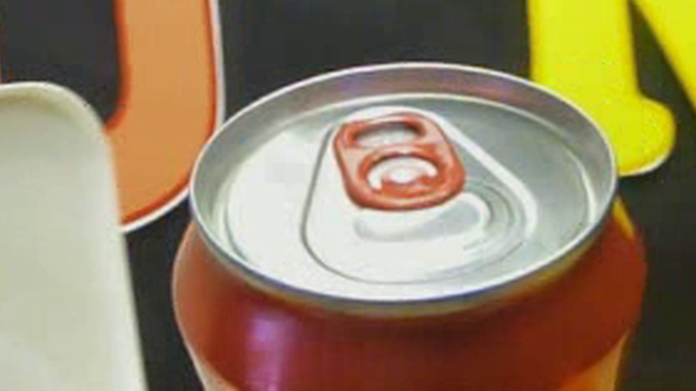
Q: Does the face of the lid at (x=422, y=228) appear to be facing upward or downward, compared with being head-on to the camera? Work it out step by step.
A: Normal (right, down, forward): (-0.04, -0.64, -0.77)
Result: Up
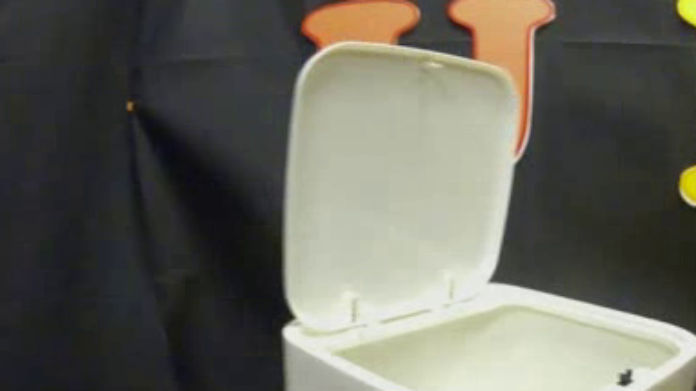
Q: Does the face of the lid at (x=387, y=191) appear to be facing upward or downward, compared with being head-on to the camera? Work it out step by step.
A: Normal (right, down, forward): (0.63, 0.15, -0.76)
Result: Down
